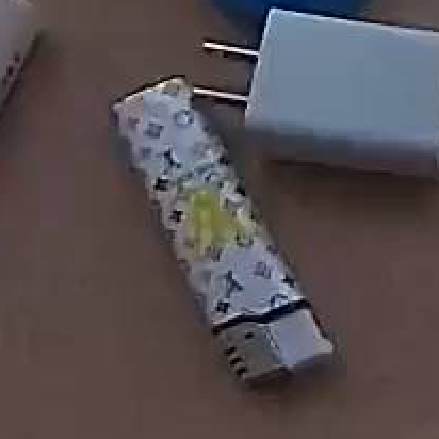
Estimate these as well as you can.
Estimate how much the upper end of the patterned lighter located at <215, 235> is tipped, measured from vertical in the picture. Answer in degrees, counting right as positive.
-27
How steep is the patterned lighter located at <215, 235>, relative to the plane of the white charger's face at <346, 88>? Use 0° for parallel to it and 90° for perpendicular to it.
3 deg
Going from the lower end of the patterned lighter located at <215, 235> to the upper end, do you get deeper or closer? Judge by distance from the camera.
Deeper
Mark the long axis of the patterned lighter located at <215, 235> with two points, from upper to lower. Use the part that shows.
<143, 88> and <293, 377>
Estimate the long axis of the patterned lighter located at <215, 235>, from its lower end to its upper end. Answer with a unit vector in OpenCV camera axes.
x=-0.40, y=-0.86, z=0.31
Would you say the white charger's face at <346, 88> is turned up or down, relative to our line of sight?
Up
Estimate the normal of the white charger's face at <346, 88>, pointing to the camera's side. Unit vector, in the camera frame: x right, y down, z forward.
x=-0.17, y=-0.21, z=-0.96
